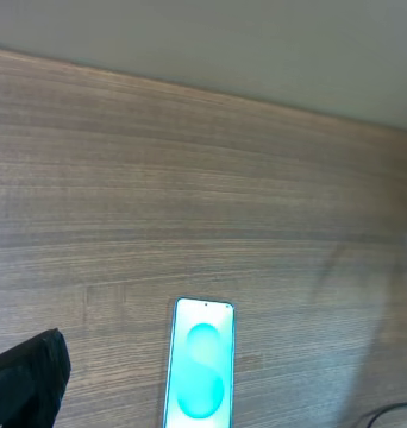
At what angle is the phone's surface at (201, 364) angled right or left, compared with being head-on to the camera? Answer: right by 18°
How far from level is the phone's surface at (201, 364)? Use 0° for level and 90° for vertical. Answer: 1°
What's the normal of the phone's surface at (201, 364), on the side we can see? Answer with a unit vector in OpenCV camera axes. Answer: [0.32, -0.37, -0.87]
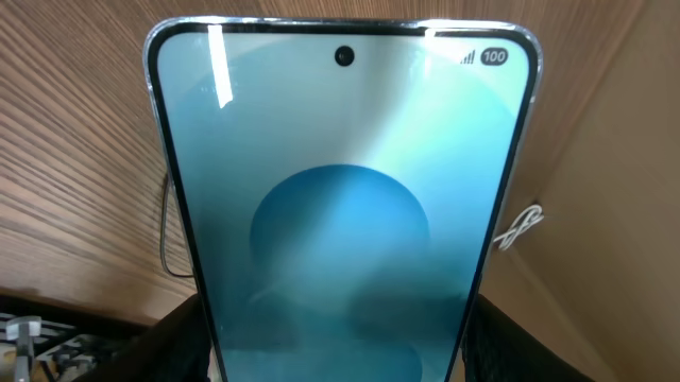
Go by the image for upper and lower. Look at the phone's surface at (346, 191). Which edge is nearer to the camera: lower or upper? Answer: upper
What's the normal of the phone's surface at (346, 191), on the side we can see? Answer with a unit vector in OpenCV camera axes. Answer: [0.02, 0.42, -0.91]
